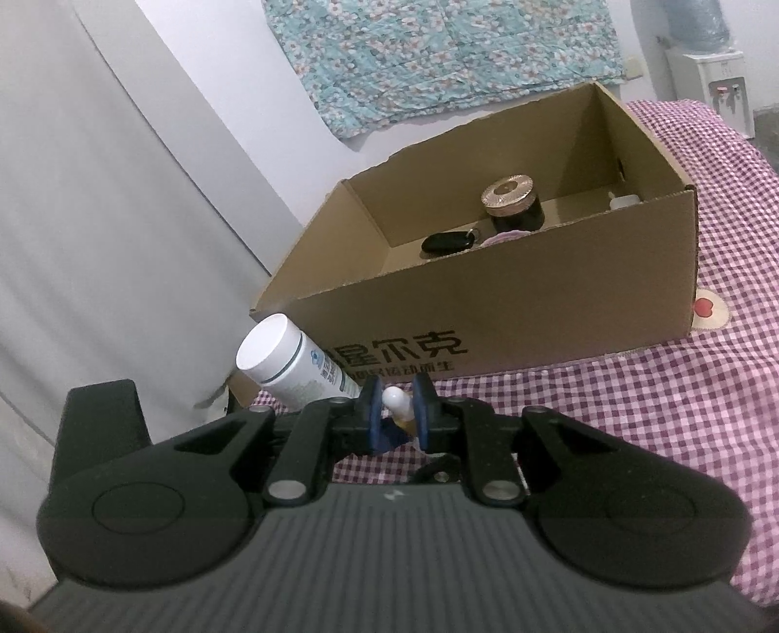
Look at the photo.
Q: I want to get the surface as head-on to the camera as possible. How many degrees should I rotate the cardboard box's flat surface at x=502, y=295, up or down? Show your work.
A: Normal (right, down, forward): (-0.24, 0.74, -0.62)
Result: Turn it 45° up.
